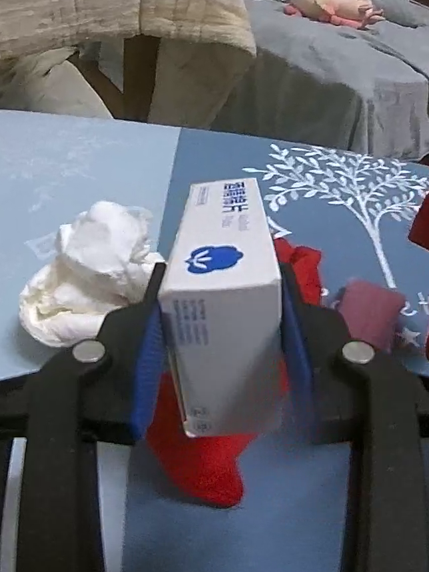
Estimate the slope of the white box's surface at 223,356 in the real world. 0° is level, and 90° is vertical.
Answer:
67°
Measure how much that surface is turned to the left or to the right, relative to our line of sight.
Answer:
0°
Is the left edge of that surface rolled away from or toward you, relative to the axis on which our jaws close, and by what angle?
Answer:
0°
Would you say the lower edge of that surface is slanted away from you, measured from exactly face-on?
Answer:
Yes
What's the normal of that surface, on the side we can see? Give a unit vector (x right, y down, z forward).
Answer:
[-0.02, 0.46, -0.89]
